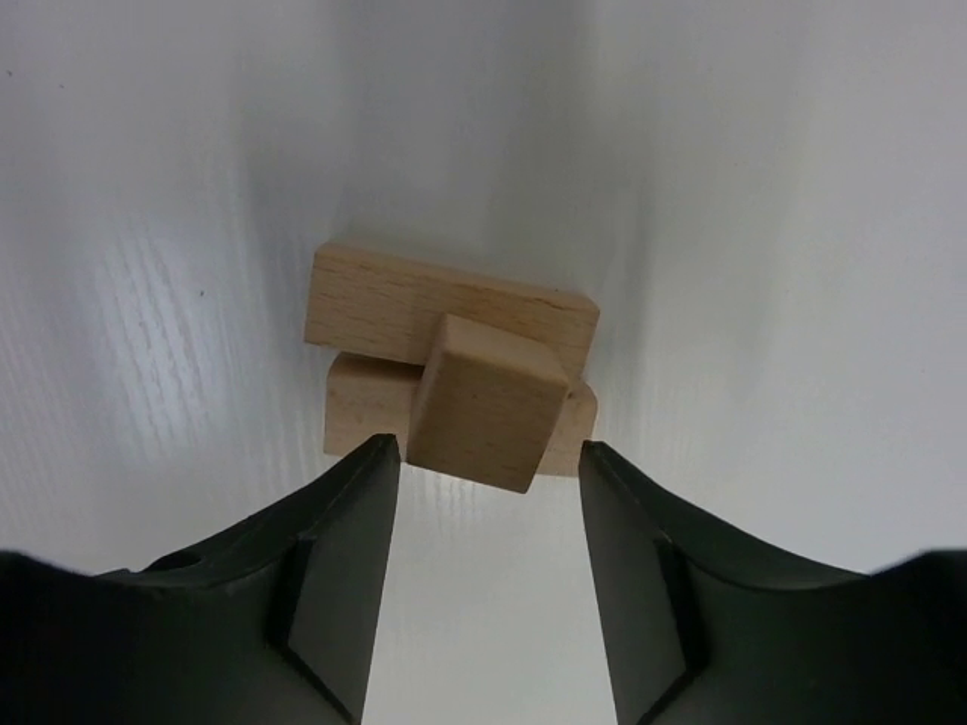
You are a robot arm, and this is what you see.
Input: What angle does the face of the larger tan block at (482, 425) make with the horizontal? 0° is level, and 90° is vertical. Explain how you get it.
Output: Normal (right, down, forward): x=0.06, y=0.33, z=-0.94
Up: x=0.05, y=0.35, z=-0.94
Result: 1 deg
